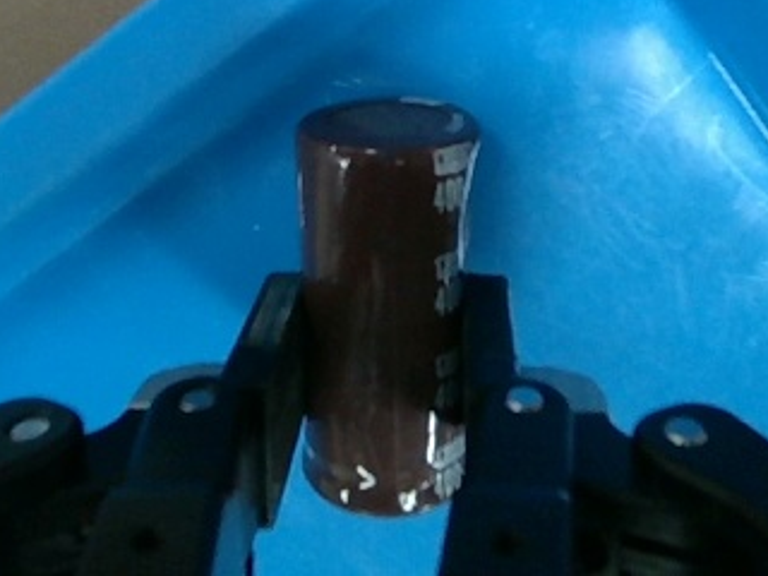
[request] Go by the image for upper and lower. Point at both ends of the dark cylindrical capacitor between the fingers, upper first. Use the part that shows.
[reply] 387,99 and 378,515
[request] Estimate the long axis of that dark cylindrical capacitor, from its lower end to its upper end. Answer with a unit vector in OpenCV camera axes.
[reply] x=0.01, y=-0.90, z=-0.44
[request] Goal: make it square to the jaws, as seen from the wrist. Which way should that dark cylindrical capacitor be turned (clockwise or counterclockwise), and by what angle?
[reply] Turn it 3° CCW.
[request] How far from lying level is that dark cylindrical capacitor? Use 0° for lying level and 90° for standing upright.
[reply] 0°.
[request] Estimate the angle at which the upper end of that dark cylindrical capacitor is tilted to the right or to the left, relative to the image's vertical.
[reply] 1° right.
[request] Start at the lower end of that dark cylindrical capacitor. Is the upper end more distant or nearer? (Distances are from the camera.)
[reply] Nearer.
